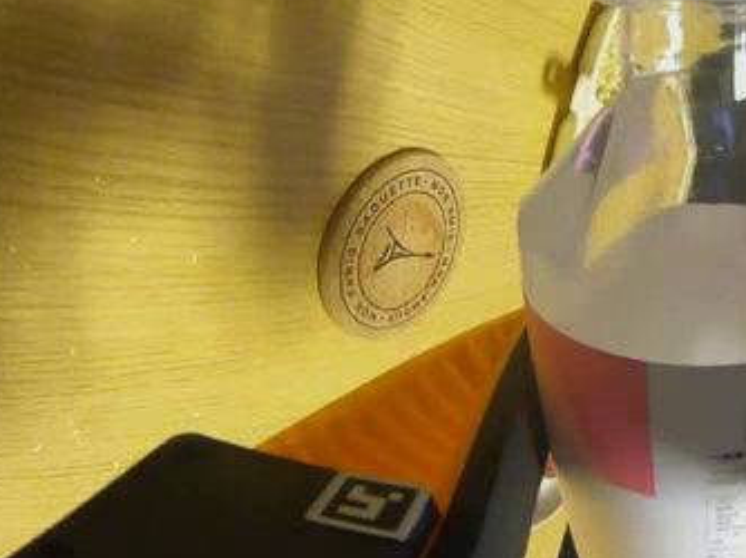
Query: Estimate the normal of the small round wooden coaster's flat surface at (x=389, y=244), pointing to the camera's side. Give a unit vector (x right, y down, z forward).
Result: (0.76, 0.30, -0.58)
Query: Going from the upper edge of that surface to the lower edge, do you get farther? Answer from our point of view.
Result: Yep
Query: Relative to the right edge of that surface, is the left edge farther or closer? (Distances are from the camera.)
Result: Closer
